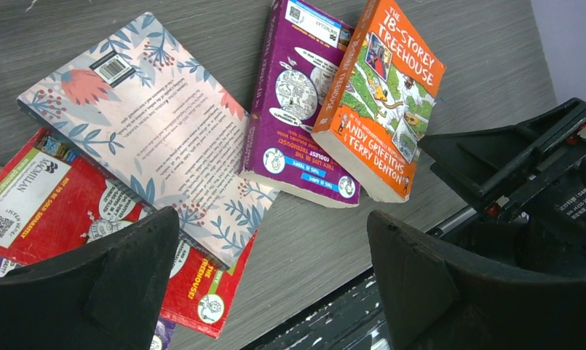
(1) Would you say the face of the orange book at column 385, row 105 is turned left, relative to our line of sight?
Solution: No.
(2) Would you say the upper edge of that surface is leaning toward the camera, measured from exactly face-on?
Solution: No.
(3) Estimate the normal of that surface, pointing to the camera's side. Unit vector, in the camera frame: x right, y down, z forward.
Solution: (0.63, -0.08, -0.78)
